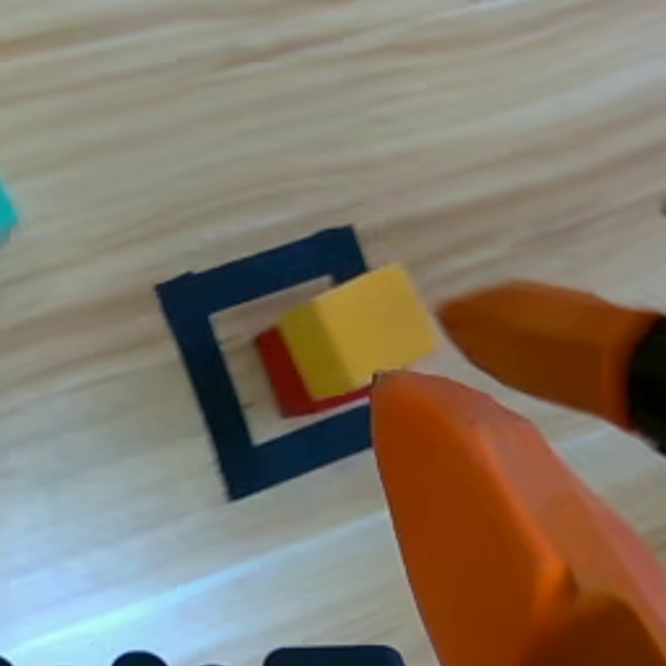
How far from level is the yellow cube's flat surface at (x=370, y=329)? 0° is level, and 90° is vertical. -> 1 degree
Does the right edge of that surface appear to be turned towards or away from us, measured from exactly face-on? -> Away from us
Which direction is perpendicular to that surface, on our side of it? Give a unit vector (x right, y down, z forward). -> (0.40, -0.15, -0.90)
